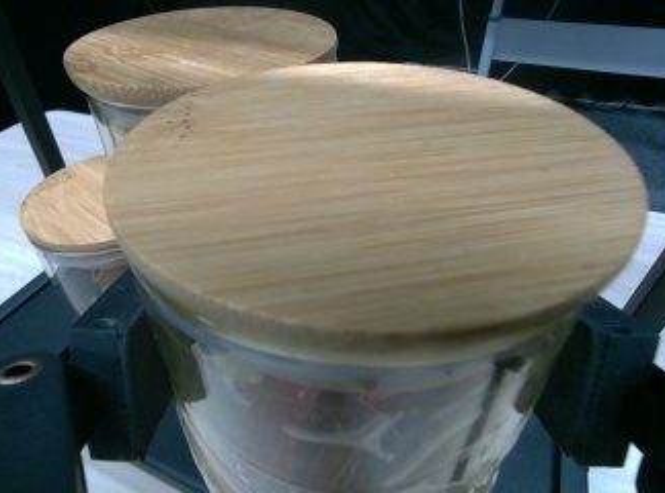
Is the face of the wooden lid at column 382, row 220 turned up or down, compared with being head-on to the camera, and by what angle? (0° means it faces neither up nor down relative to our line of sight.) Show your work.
Normal (right, down, forward): [0.04, -0.72, -0.69]
Result: 50 deg up
